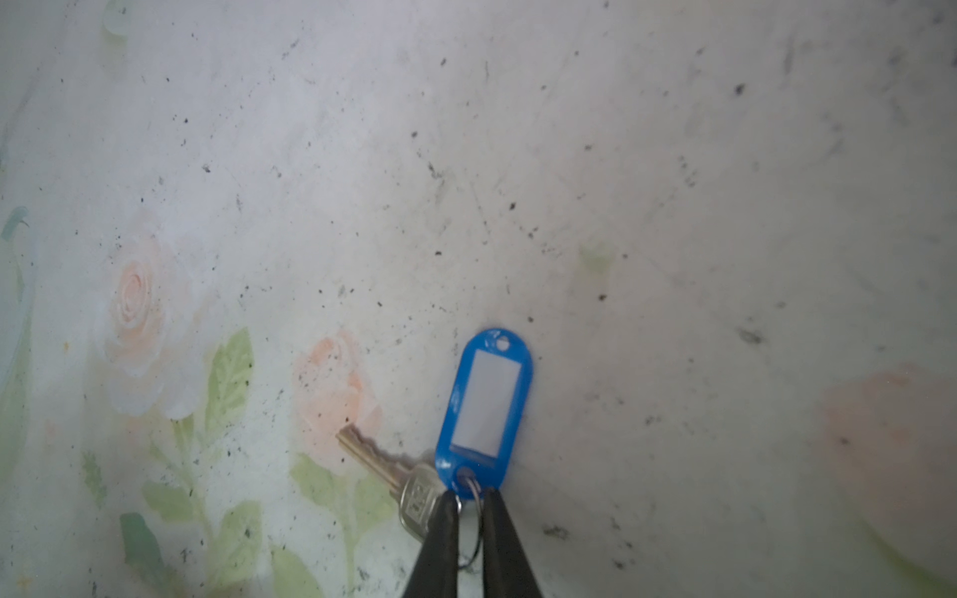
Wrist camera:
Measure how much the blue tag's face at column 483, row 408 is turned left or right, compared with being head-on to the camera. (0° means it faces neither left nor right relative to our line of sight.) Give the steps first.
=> Normal (right, down, forward): [-0.26, -0.08, -0.96]
Result: Left by 14 degrees.
